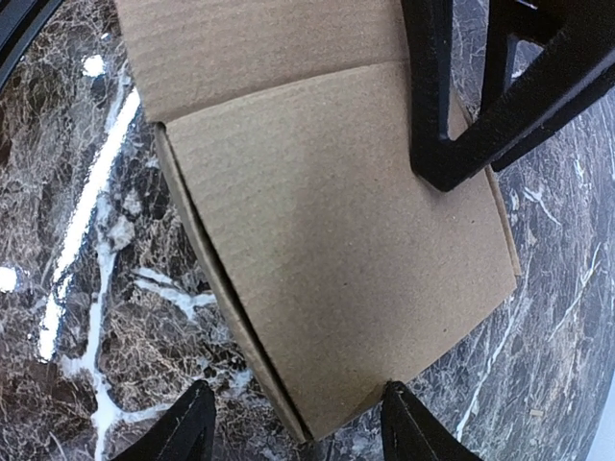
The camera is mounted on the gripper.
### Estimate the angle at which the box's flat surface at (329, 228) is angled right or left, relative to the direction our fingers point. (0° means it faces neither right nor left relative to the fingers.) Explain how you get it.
Normal (right, down, forward): (0.35, 0.00, -0.94)
Fingers: (-0.02, -0.43, 0.90)
Result: right by 21°

